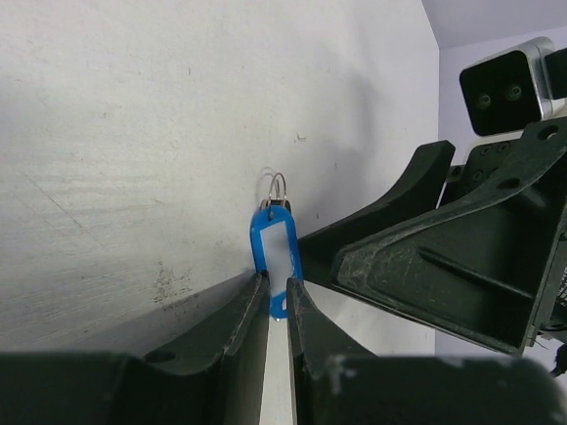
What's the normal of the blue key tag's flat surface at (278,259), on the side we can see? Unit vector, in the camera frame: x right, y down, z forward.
(0.71, 0.05, -0.70)
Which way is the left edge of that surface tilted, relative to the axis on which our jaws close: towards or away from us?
Towards us.
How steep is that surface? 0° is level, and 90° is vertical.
16°.
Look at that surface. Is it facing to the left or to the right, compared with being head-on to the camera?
To the right.
